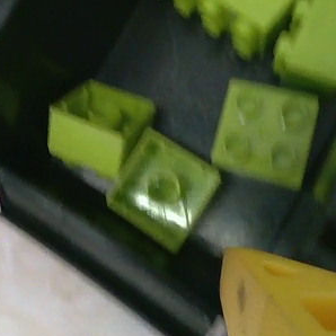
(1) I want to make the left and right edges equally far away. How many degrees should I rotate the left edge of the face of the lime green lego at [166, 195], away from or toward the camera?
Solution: turn it 12 deg toward the camera
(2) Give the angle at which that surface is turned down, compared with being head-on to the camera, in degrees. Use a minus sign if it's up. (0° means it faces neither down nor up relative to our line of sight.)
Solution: -5
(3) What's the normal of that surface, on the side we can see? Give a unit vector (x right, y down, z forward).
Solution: x=-0.21, y=-0.14, z=-0.97
